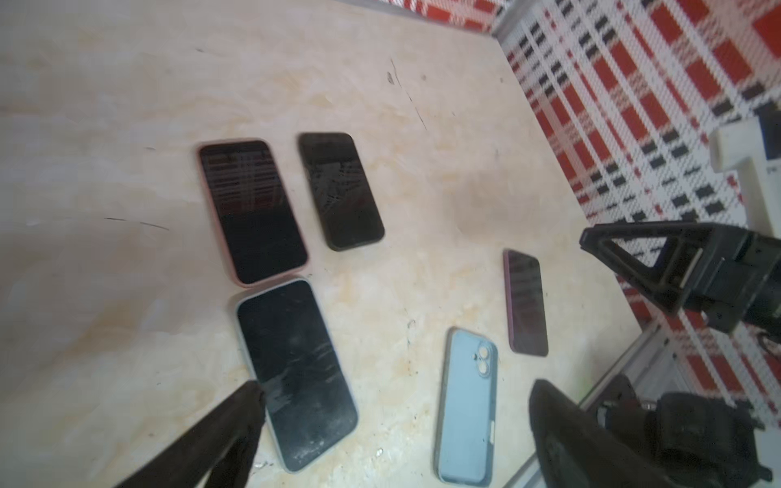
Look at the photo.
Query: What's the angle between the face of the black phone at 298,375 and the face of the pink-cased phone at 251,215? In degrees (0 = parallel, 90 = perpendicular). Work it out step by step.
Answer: Normal (right, down, forward): (0.42, -0.31, -0.85)
Other normal: (0.42, -0.31, -0.85)
Result: 0°
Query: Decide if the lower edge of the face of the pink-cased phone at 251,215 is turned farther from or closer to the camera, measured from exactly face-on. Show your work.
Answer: Normal (right, down, forward): (0.42, -0.31, -0.85)
Result: closer
